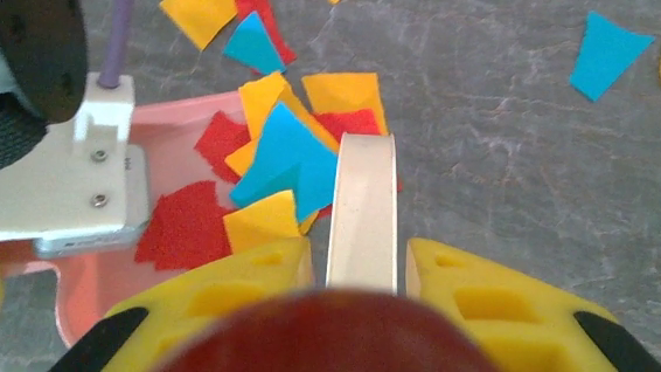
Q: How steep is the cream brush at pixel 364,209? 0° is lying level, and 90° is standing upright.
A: 12°
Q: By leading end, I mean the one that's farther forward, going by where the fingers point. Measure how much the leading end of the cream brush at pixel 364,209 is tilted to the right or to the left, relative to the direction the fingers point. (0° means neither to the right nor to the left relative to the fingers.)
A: 2° right
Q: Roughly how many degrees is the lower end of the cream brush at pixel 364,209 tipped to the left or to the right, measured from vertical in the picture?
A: 2° left
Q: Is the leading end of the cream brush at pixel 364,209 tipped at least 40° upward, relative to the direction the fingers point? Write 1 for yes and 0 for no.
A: 0
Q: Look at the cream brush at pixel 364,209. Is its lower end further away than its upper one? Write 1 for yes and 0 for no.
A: 0
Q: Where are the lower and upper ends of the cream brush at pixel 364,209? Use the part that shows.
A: 362,290 and 367,134
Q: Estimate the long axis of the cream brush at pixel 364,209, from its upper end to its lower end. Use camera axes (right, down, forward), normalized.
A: (-0.07, 0.91, -0.41)
